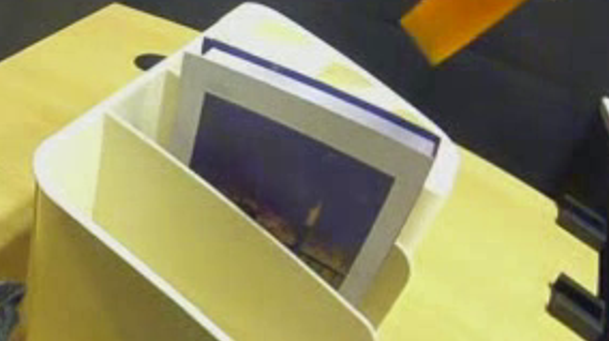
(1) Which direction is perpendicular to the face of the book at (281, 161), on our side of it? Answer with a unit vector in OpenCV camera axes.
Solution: (-0.30, 0.37, -0.88)
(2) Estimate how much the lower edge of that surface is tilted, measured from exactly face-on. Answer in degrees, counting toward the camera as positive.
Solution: -22
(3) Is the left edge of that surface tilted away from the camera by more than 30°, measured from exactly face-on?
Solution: No
